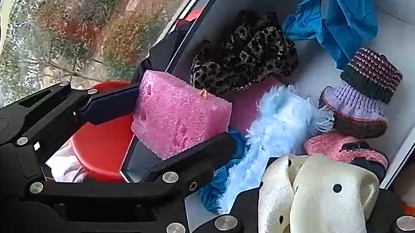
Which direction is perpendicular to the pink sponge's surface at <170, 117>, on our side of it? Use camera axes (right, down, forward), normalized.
x=-0.69, y=-0.05, z=-0.72
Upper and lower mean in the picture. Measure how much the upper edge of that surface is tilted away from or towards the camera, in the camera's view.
4 degrees away
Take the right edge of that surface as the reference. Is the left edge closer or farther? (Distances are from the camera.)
farther
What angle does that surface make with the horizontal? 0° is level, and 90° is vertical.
9 degrees
